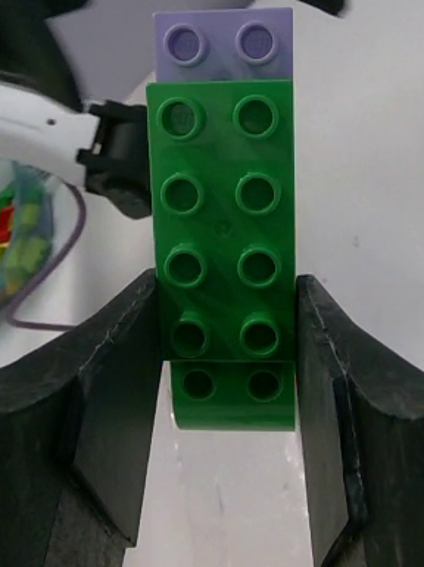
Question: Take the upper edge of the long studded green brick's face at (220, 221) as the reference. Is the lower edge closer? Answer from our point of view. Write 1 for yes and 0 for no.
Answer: 0

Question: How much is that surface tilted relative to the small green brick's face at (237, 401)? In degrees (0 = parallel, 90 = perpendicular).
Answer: 3°

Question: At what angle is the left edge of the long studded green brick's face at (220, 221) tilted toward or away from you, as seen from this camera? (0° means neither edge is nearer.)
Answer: 2° away from me

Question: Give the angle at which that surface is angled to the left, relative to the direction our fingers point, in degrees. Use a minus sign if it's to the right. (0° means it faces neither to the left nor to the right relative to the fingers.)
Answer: -3

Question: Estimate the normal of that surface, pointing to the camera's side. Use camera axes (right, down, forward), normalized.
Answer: (-0.04, 0.31, -0.95)

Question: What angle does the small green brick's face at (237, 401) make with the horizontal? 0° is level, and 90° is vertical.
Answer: 58°

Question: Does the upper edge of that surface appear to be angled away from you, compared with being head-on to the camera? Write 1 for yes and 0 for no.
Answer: 0

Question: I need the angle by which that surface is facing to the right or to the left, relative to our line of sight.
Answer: 3° to the left

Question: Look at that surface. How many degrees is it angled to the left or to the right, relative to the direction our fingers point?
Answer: 1° to the left

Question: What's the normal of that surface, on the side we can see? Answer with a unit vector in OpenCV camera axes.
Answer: (-0.09, 0.34, -0.93)

